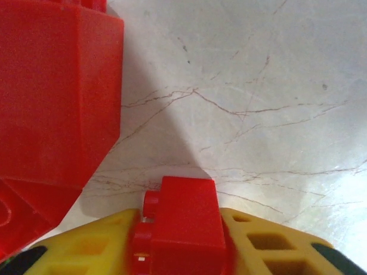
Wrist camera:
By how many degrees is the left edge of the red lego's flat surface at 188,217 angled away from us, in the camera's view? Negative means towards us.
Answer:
-6
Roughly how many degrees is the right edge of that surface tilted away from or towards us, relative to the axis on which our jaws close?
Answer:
Away by 4 deg.
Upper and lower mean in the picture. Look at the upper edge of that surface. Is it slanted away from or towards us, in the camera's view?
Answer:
Away.
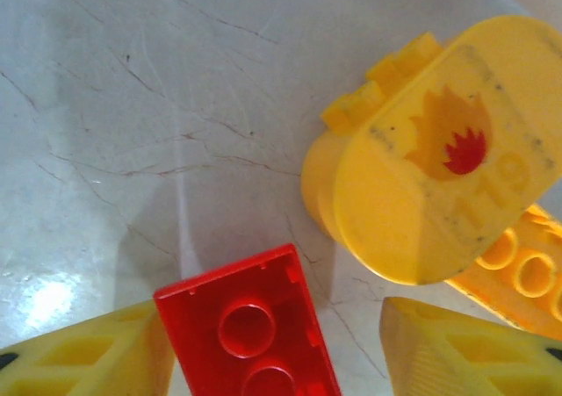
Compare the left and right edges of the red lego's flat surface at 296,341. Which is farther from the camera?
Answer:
Right.
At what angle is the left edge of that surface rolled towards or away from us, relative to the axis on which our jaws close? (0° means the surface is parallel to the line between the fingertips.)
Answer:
Towards by 6 deg.
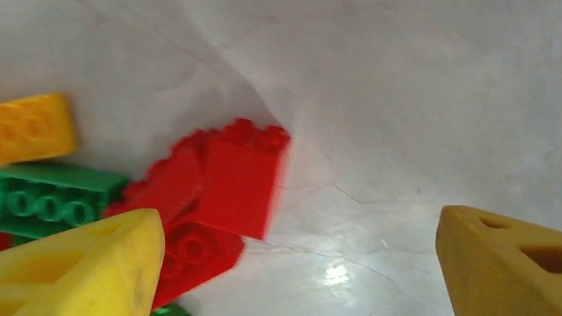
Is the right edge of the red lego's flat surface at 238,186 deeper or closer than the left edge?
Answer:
Closer.
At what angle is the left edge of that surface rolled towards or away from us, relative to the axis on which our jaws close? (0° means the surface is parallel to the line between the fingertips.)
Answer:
Away by 8 deg.
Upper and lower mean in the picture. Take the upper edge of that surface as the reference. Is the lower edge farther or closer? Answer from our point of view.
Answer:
Farther.
